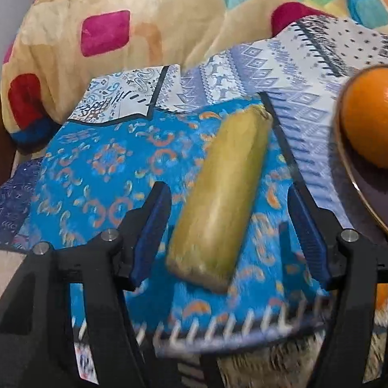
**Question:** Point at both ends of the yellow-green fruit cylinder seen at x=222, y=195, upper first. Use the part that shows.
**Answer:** x=254, y=104 and x=189, y=284

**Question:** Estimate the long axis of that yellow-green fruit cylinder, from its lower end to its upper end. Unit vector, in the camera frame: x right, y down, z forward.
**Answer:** x=0.36, y=-0.86, z=0.35

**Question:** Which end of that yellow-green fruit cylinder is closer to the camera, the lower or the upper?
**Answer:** the lower end

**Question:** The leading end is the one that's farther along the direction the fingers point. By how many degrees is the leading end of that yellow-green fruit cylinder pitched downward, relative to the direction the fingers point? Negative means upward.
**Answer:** -34

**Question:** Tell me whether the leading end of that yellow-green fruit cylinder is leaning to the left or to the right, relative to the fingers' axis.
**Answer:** to the right

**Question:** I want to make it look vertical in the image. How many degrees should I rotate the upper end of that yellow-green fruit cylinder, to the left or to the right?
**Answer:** turn it 20° to the left

